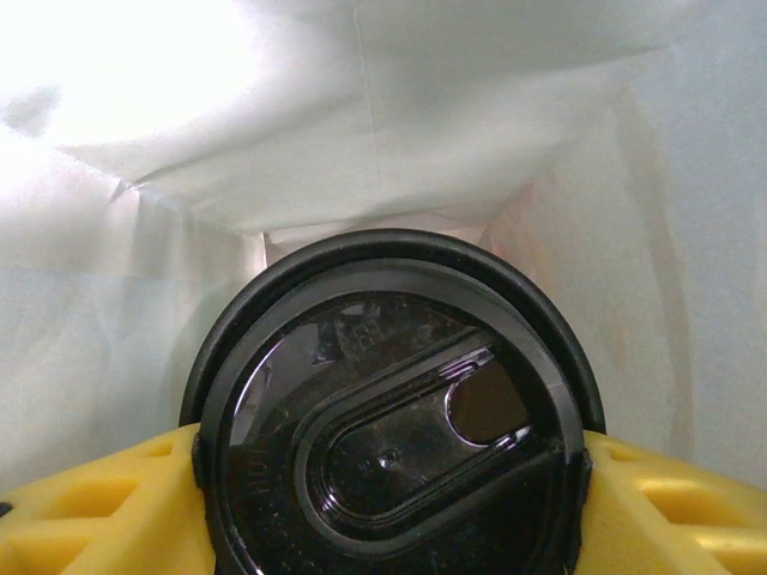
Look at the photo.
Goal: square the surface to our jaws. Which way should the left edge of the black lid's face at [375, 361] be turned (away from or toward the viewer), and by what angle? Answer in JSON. {"turn": "away", "degrees": 1}
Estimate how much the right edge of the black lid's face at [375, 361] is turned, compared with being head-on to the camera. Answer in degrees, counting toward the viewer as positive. 1
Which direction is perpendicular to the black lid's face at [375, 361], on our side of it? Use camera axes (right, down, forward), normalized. (-0.01, -0.12, -0.99)
